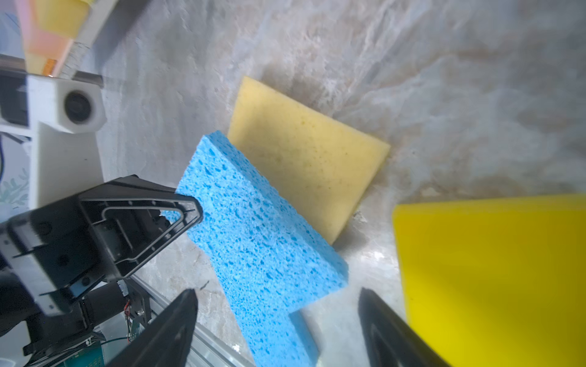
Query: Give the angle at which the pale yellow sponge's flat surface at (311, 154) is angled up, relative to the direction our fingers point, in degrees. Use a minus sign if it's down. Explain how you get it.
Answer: Normal (right, down, forward): (-0.46, 0.17, -0.87)
Fingers: (-0.08, -0.45, 0.89)
Result: 15
